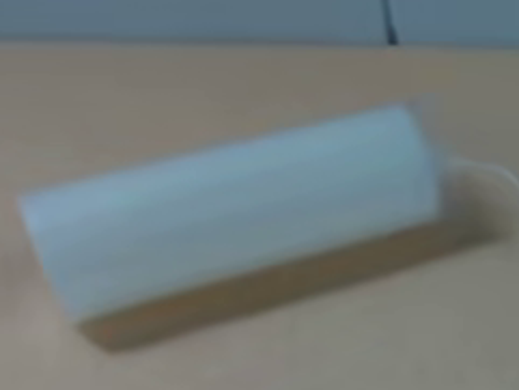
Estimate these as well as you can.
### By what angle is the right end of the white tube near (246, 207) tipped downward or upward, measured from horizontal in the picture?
up by 16°

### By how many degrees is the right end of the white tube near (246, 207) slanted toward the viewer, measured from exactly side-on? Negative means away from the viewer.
-7

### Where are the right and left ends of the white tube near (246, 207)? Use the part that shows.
(437, 153) and (41, 265)

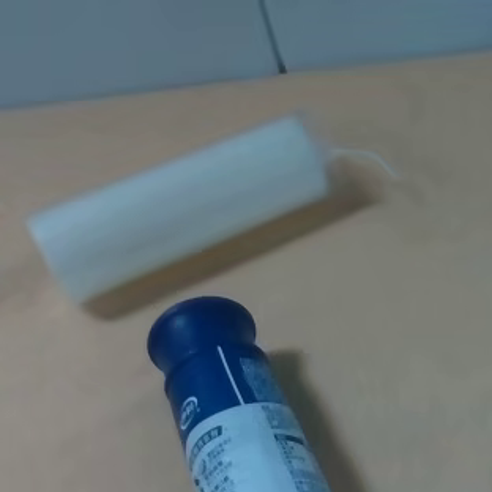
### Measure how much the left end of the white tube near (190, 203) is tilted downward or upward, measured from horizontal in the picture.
down by 22°

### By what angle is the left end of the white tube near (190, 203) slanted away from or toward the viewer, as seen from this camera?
toward by 3°

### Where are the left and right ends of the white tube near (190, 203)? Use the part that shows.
(46, 262) and (325, 147)

